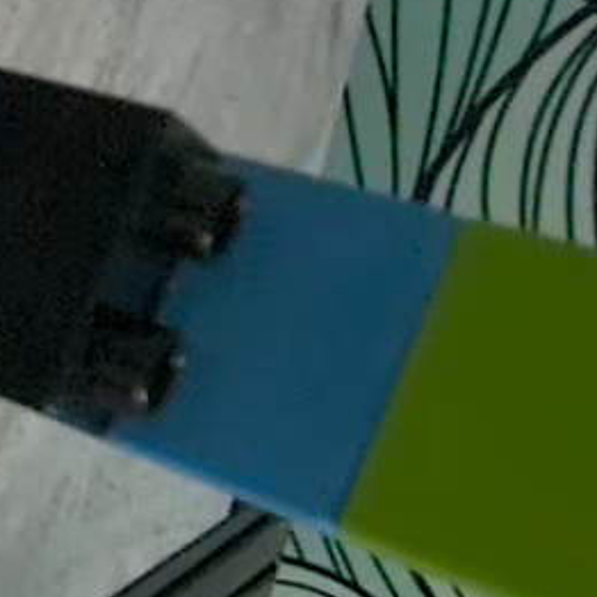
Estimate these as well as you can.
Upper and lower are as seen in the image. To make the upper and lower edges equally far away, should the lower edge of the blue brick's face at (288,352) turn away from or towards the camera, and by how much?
turn it 8° away from the camera

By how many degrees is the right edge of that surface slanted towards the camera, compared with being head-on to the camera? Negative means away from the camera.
-3

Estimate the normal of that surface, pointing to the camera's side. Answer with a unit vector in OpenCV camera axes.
(0.06, -0.16, -0.99)

